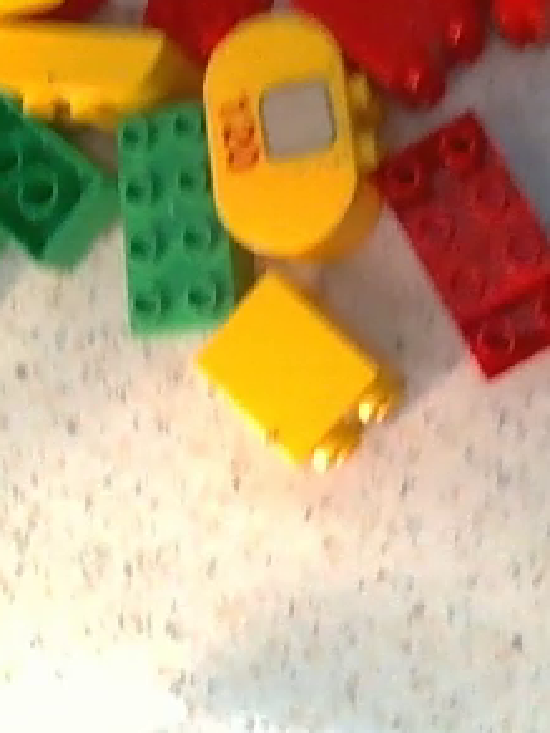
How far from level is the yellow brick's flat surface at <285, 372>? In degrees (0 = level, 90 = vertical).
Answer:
0 deg
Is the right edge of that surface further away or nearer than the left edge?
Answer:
Nearer
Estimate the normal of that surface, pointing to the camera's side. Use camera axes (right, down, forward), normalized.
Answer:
[-0.31, -0.03, -0.95]
